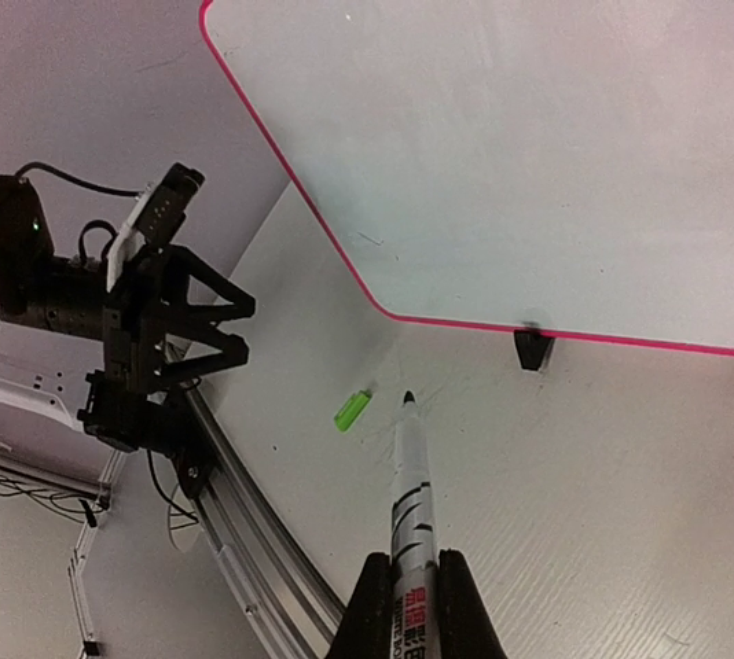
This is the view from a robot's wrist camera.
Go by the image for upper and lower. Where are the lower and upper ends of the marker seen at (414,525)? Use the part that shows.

(417,658) and (411,391)

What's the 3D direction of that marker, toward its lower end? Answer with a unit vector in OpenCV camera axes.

(-0.07, 0.46, -0.88)

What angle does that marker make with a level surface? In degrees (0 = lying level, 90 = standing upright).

26 degrees

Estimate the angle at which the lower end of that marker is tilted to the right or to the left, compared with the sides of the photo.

right by 1 degree

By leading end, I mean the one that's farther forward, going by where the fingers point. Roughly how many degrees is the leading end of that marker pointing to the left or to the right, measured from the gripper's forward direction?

left by 1 degree

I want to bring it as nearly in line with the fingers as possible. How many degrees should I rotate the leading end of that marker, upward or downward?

turn it down by 1 degree

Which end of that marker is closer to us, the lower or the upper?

lower

